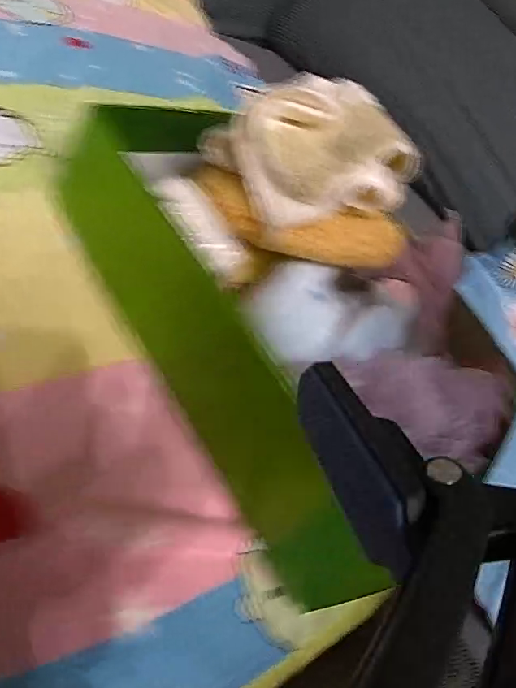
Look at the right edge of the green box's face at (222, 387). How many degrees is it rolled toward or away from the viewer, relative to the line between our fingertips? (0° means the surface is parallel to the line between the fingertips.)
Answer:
Toward by 56 deg
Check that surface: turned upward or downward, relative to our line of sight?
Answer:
Down
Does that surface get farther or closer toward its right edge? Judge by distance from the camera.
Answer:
Closer
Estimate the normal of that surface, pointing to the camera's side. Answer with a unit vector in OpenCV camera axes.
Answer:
[-0.65, 0.27, -0.71]
